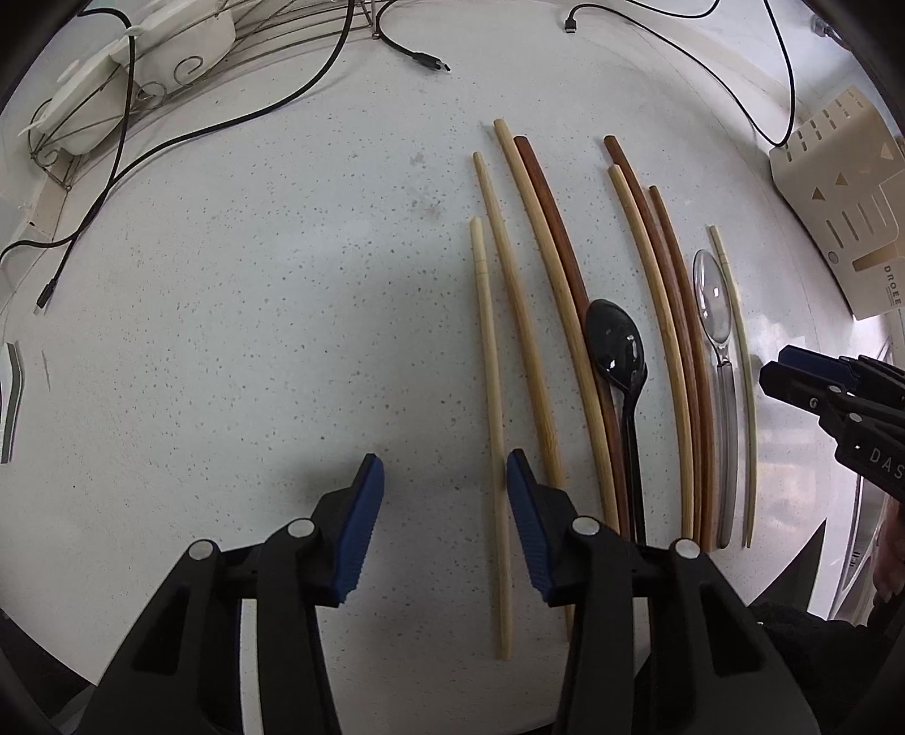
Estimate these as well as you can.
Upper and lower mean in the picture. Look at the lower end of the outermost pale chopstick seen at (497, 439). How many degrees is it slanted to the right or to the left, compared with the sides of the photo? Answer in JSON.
{"direction": "right", "degrees": 4}
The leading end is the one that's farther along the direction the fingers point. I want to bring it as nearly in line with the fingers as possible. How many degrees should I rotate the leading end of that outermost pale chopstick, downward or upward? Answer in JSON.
{"turn": "down", "degrees": 69}
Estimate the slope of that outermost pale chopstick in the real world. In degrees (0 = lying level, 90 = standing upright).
0°.
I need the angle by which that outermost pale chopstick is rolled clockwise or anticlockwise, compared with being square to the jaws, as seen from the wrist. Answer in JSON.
{"direction": "anticlockwise", "degrees": 5}
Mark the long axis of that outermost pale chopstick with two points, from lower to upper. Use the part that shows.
(505, 660) and (475, 217)
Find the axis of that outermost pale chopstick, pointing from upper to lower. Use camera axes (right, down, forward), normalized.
(0.07, 0.99, -0.13)
